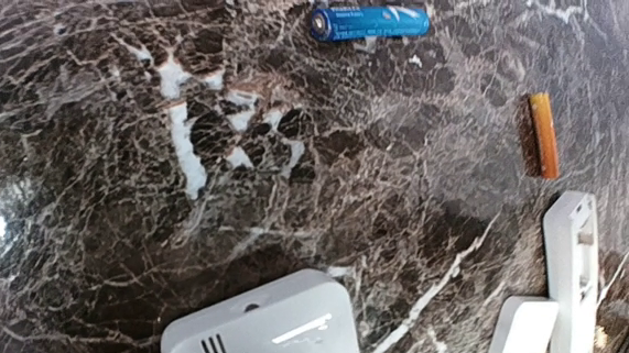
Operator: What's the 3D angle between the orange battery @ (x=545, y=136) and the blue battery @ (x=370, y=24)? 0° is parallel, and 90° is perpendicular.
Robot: 85 deg
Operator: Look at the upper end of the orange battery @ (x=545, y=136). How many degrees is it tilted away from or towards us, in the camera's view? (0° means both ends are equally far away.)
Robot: Towards by 11 deg
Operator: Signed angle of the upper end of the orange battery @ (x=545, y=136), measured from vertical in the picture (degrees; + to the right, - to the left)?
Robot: -8
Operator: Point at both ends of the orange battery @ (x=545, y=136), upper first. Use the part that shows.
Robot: (x=538, y=93) and (x=550, y=178)
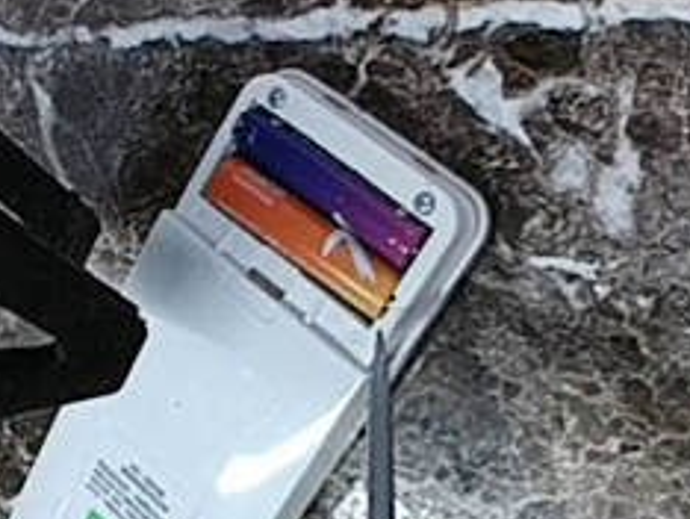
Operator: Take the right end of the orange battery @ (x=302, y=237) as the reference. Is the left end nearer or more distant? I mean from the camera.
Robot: More distant
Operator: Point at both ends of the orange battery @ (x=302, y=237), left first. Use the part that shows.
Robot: (x=215, y=171) and (x=388, y=304)
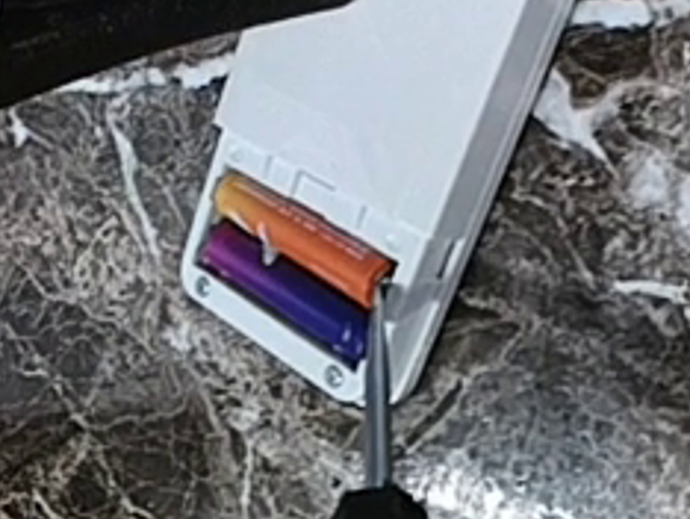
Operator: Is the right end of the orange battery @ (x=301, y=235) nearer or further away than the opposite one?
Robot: Nearer
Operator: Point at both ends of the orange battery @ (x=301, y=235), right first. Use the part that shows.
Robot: (x=384, y=286) and (x=217, y=185)
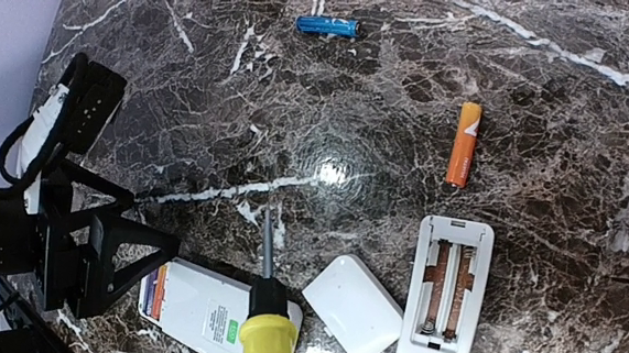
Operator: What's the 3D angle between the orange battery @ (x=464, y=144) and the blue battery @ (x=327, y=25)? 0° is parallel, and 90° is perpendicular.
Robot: 85 deg
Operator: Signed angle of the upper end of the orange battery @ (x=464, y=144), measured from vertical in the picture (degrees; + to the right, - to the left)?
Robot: 12
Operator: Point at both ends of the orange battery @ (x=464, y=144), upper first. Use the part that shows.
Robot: (x=472, y=103) and (x=454, y=186)
